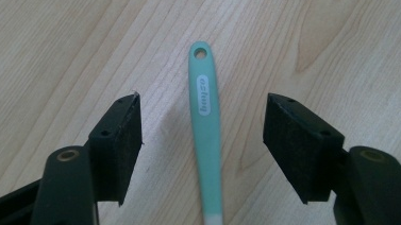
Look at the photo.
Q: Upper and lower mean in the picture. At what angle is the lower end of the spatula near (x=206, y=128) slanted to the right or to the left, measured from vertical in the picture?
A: to the right by 4°
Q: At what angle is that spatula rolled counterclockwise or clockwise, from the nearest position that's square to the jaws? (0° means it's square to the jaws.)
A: counterclockwise by 4°
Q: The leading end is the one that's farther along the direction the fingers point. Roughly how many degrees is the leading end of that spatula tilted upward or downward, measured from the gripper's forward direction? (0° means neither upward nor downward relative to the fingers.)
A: upward by 69°
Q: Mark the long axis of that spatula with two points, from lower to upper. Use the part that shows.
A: (x=213, y=224) and (x=199, y=41)
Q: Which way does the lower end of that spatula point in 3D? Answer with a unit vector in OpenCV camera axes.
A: x=0.07, y=1.00, z=0.01
